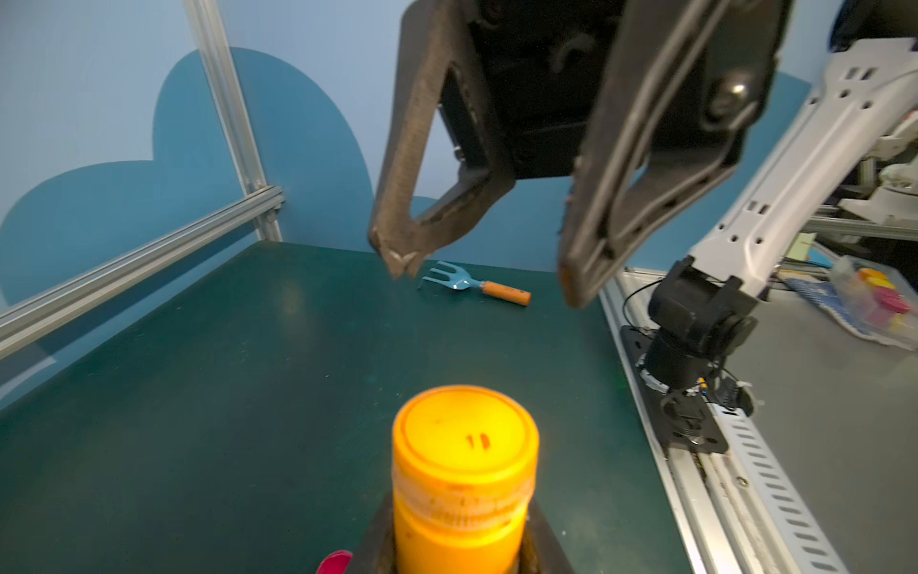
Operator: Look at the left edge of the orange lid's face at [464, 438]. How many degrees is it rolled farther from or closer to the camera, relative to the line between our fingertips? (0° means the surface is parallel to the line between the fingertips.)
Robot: closer by 3 deg
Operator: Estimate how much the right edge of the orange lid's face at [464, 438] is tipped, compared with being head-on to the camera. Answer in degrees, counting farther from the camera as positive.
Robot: 5
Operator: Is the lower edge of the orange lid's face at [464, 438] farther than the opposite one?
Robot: no
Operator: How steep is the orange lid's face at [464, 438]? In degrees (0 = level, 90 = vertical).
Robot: 7 deg
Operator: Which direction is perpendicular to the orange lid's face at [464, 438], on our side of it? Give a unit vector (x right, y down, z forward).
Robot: (0.05, -0.90, -0.43)
